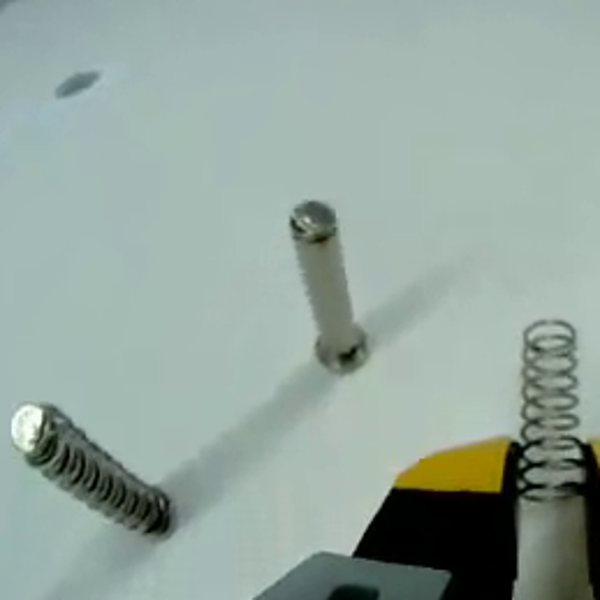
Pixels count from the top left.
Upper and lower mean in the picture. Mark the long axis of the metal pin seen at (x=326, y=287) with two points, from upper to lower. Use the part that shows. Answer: (x=307, y=202) and (x=349, y=371)
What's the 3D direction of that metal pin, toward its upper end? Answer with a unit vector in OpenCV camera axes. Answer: [-0.19, -0.60, -0.78]
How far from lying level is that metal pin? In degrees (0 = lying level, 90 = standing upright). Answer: 89 deg
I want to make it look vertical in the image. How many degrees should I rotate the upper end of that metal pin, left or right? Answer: turn it 14 deg right
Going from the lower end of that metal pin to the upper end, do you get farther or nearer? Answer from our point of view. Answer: nearer
